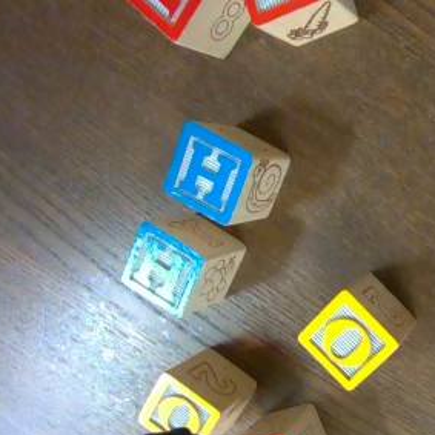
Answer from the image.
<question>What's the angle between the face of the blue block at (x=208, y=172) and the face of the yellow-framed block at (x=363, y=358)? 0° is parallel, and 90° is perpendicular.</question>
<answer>1 deg</answer>
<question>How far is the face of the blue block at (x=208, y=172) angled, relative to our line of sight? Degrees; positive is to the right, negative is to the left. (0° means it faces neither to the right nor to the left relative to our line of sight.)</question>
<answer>-36</answer>
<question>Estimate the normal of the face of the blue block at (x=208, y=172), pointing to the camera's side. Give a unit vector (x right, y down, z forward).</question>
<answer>x=-0.57, y=0.10, z=-0.81</answer>
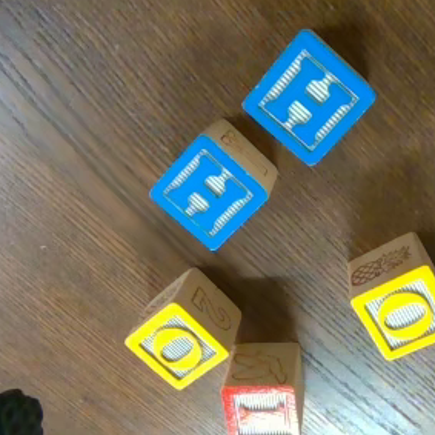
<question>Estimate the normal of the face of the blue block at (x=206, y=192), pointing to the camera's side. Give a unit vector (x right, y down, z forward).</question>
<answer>x=-0.20, y=0.31, z=-0.93</answer>
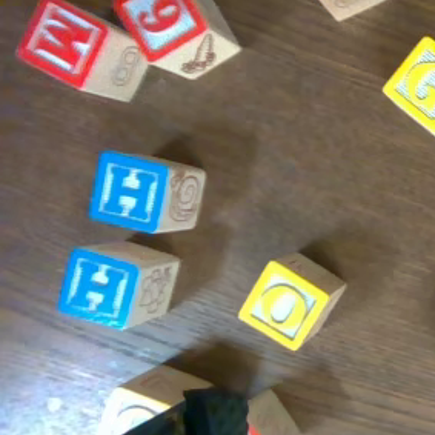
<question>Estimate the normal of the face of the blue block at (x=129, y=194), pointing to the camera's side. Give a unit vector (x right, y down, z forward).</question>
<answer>x=-0.47, y=0.03, z=-0.88</answer>
